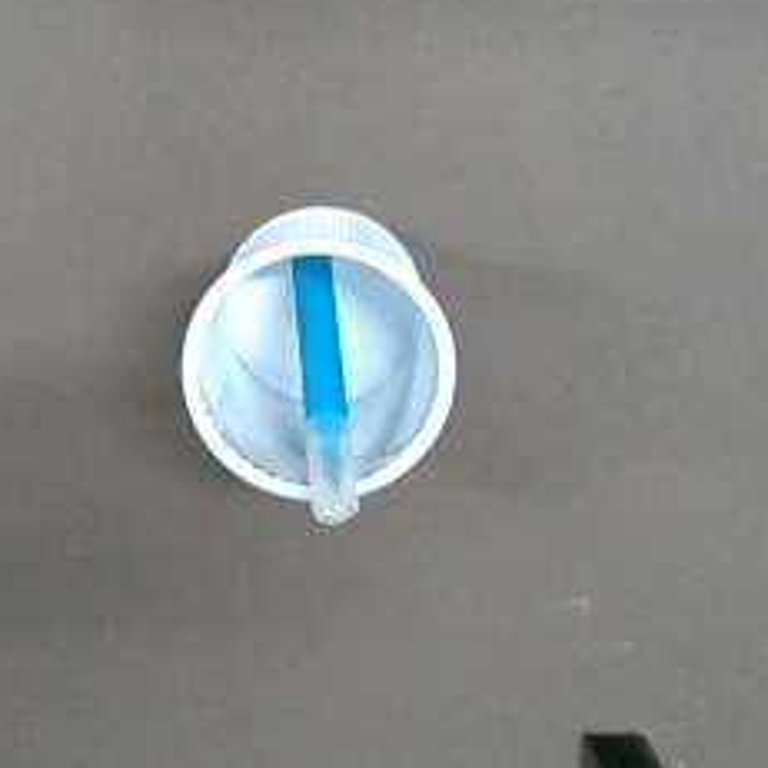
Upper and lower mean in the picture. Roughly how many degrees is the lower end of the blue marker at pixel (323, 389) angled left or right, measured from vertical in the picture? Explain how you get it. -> Ends: lower (336, 524); upper (311, 256)
Result: 5° right
